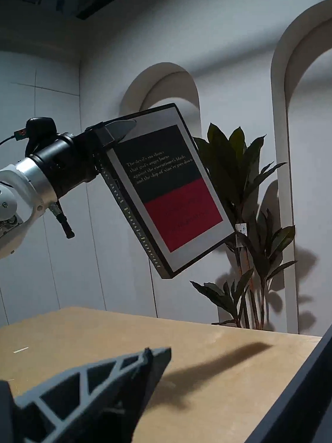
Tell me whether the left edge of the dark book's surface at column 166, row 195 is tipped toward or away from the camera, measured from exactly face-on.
toward
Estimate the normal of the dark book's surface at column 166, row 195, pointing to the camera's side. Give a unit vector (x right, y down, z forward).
x=0.41, y=-0.18, z=-0.89
